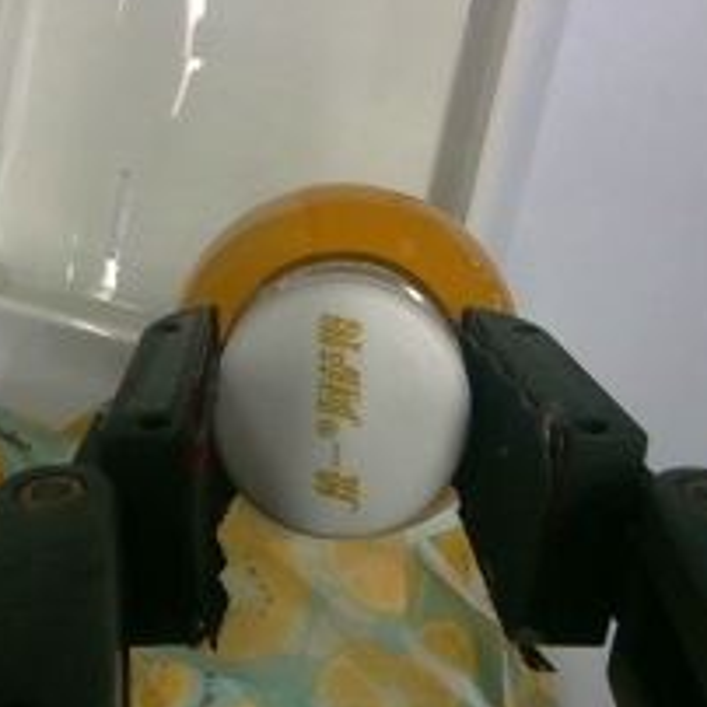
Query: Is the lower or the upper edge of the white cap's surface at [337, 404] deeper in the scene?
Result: The lower edge.
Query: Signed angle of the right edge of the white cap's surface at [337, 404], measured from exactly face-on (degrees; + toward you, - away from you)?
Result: 1
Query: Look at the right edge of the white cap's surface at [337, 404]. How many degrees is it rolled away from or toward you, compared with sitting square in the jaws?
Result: 6° toward me.
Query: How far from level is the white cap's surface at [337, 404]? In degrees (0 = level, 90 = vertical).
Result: 4°.
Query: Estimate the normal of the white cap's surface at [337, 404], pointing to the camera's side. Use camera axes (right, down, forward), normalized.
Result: (0.01, 0.16, -0.99)
